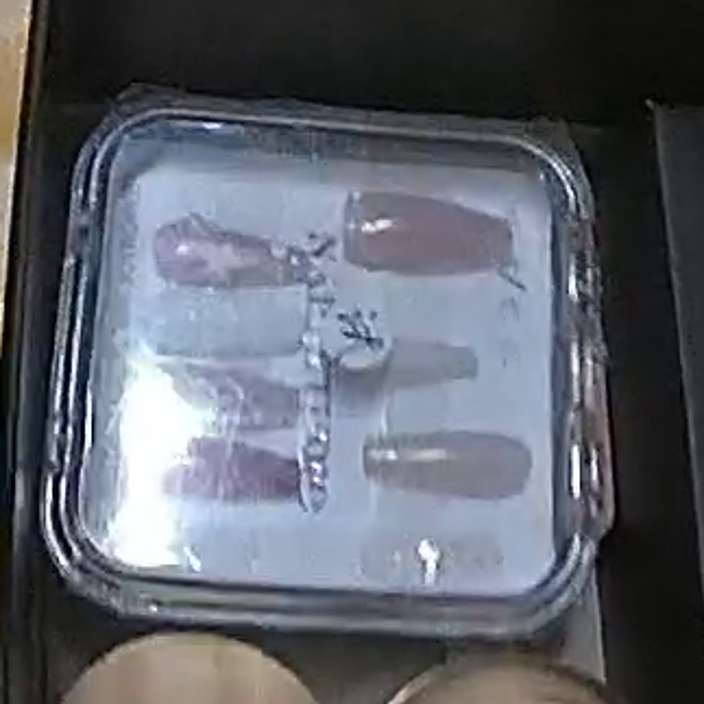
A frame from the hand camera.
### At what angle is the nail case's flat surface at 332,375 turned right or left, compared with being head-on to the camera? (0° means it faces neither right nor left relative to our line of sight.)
right by 5 degrees

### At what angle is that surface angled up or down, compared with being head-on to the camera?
up by 12 degrees

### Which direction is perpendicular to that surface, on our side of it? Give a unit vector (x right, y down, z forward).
(0.10, -0.22, -0.97)

